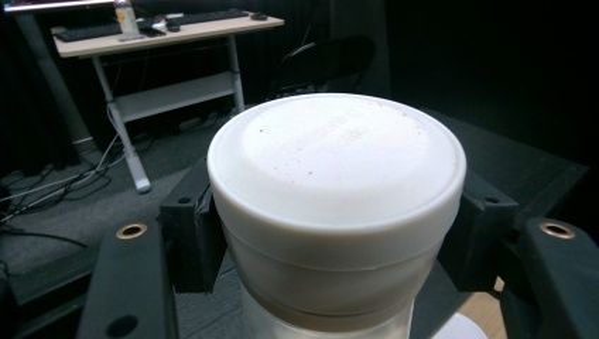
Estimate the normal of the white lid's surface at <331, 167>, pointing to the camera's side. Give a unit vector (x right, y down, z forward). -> x=-0.03, y=-0.76, z=-0.65
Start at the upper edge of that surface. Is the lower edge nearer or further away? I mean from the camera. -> nearer
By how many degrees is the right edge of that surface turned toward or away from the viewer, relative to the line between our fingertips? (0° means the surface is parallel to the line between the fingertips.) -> toward by 1°
